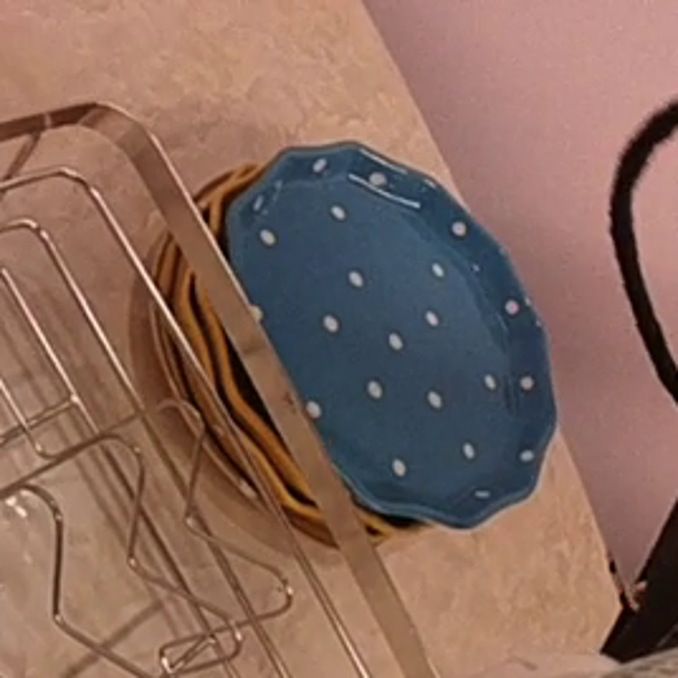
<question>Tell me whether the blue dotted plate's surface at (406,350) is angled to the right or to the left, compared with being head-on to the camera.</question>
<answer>right</answer>
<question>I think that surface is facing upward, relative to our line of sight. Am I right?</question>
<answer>yep</answer>
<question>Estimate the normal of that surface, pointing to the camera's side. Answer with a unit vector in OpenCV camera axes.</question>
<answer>(0.59, -0.40, -0.70)</answer>
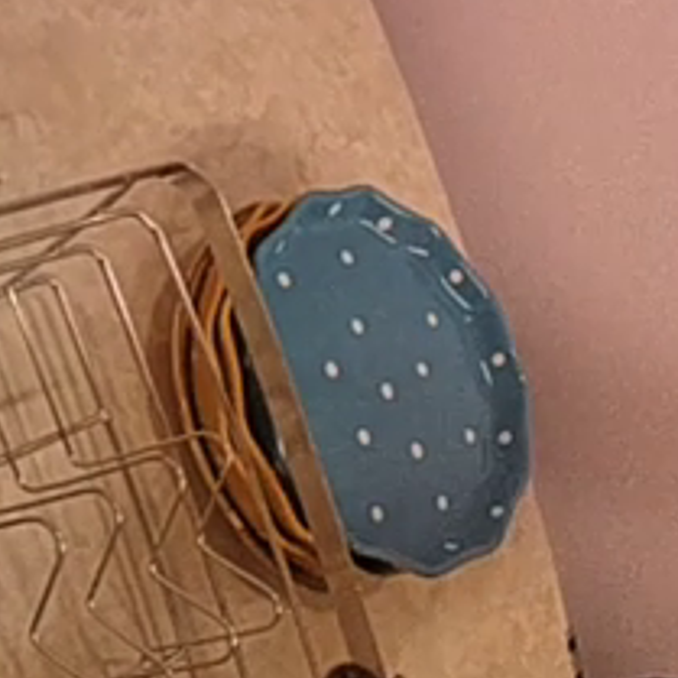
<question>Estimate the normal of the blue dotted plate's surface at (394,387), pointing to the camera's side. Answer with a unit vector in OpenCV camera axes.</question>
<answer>(0.67, -0.35, -0.66)</answer>
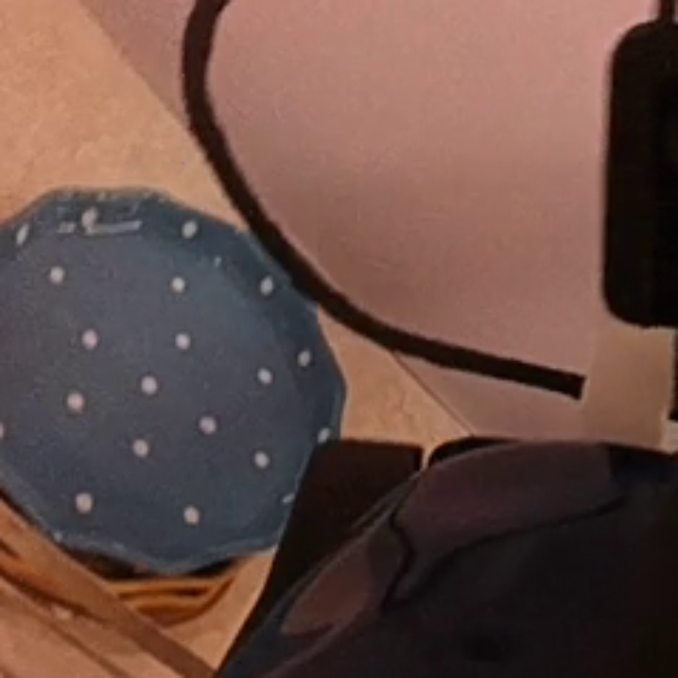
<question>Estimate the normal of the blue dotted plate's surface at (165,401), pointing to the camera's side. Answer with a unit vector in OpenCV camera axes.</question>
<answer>(0.46, -0.59, -0.66)</answer>
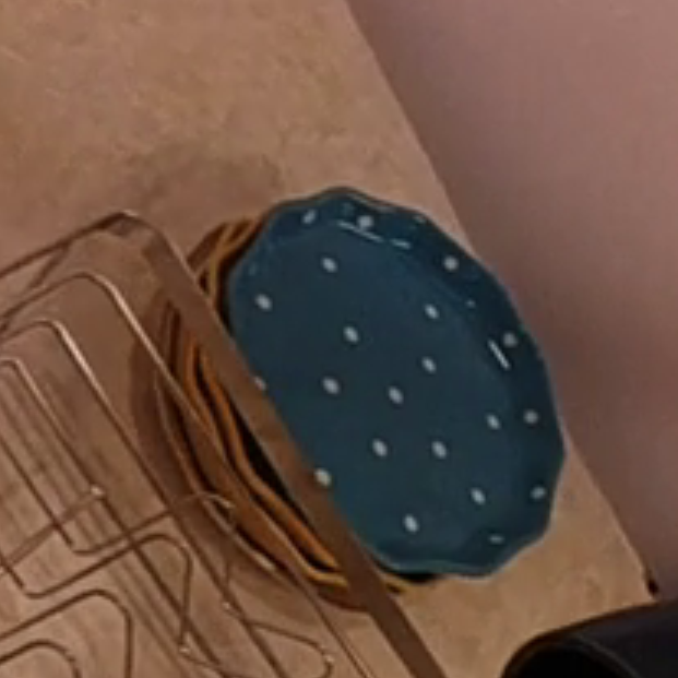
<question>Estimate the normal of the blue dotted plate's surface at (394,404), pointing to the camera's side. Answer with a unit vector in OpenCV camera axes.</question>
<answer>(0.58, -0.45, -0.68)</answer>
